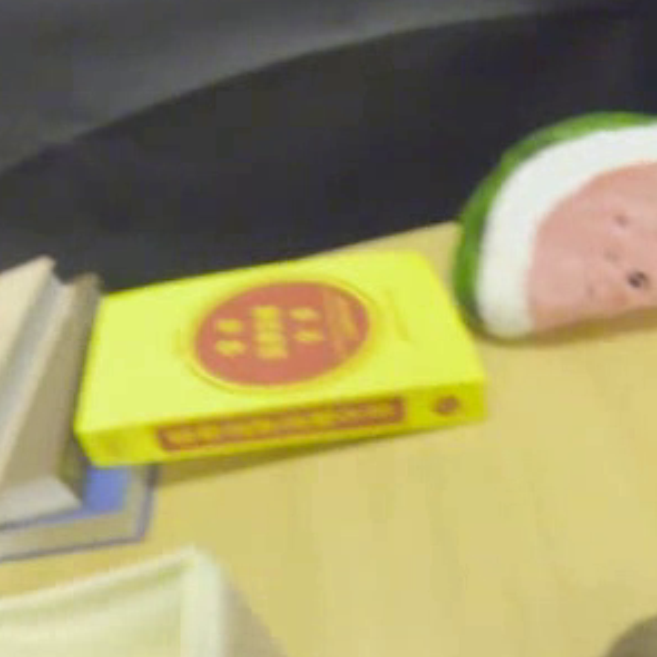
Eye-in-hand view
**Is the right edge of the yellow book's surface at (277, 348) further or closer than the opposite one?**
Closer

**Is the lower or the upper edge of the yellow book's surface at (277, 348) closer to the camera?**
Lower

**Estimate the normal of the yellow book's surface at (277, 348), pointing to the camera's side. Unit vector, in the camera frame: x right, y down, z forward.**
(-0.13, -0.78, -0.62)

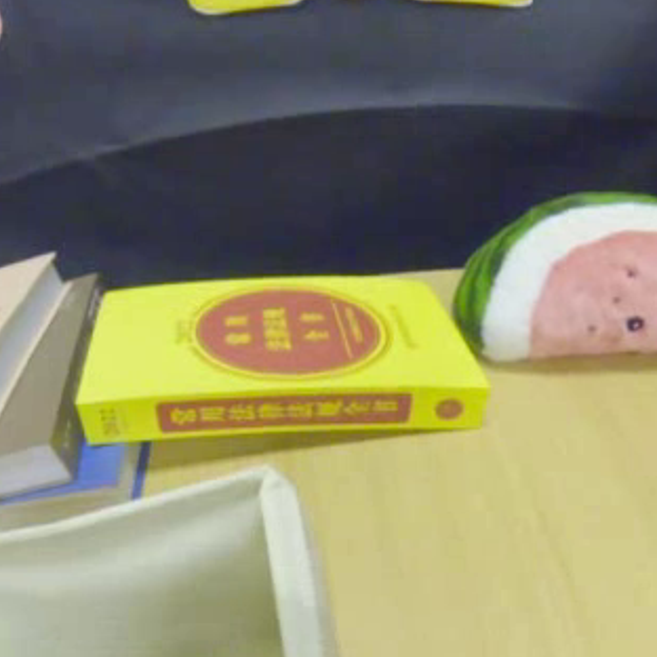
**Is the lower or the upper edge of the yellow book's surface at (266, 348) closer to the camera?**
Lower

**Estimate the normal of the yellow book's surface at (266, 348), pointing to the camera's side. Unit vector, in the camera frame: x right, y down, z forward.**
(0.03, -0.85, -0.53)

